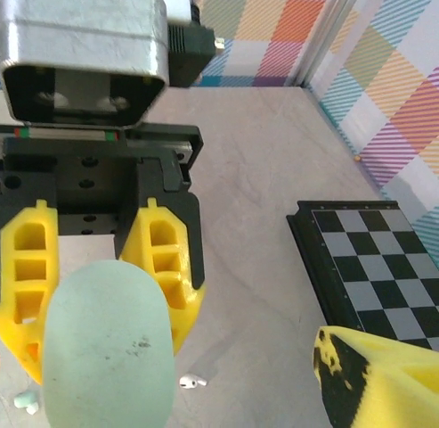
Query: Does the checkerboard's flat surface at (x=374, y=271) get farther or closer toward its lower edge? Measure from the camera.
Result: Closer
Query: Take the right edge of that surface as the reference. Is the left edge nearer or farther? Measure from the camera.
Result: Nearer
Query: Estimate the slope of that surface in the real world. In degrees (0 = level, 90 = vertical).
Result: 0°
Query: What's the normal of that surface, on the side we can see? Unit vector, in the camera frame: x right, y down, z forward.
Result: [0.28, -0.58, -0.77]
